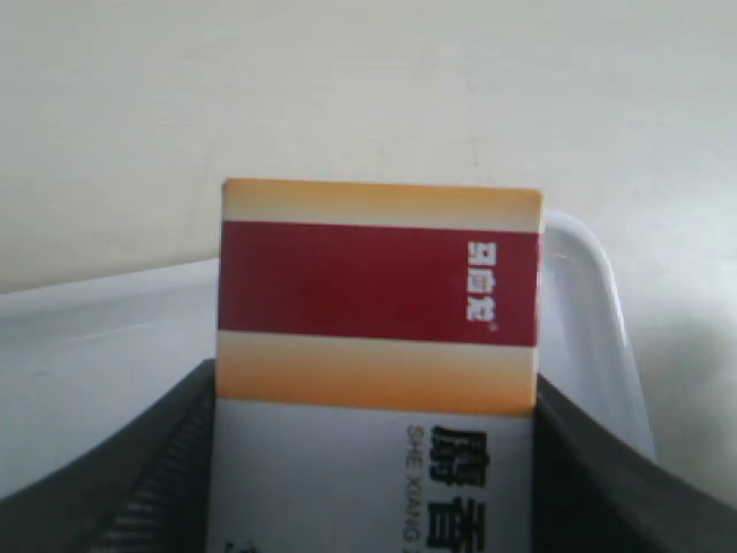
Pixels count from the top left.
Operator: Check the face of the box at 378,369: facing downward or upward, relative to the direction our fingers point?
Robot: up
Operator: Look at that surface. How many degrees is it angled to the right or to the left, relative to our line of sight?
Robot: left by 1 degree
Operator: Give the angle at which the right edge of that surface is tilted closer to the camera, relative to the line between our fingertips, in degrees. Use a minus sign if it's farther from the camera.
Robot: 2
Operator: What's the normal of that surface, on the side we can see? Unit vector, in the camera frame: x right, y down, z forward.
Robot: [-0.03, 0.02, -1.00]
